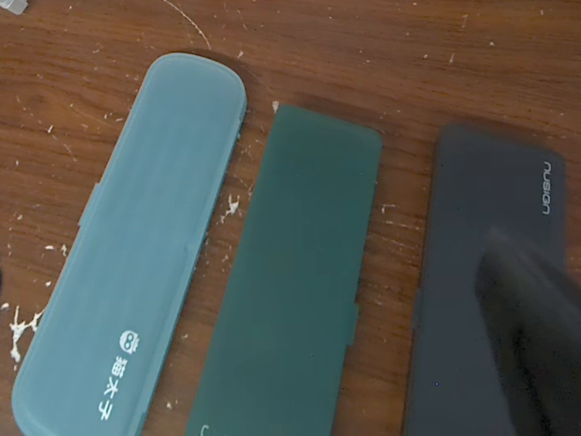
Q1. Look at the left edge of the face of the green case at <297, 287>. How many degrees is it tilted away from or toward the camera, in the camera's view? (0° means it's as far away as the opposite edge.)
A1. 2 degrees away from the camera.

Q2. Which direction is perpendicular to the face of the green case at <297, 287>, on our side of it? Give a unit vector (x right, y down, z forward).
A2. [-0.04, -0.19, -0.98]

